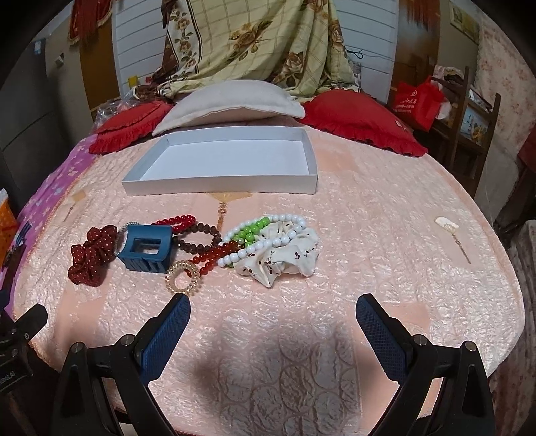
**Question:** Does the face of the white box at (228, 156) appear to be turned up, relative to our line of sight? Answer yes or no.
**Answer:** yes

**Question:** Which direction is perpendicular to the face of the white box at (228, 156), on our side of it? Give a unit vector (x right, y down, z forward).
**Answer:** [0.00, -0.70, -0.71]

